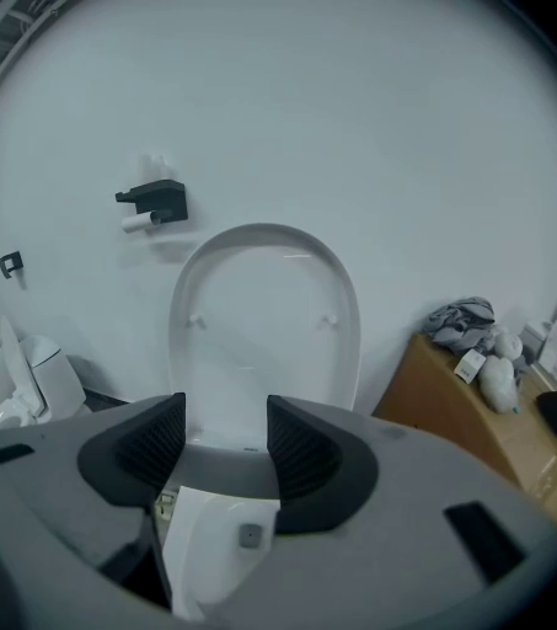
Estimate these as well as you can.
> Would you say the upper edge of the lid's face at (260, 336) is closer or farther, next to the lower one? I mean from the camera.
closer
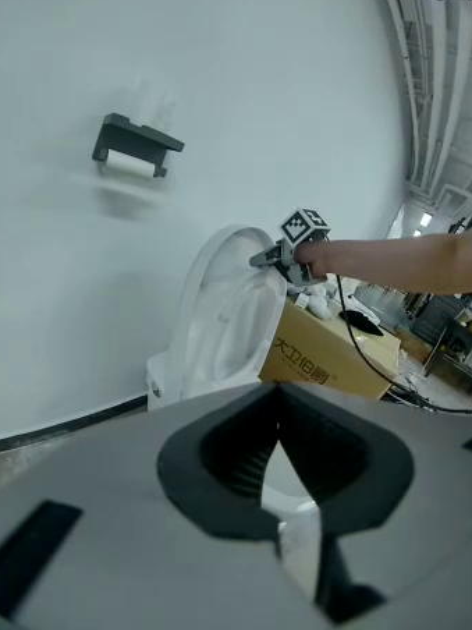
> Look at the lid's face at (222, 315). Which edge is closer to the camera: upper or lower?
the upper edge
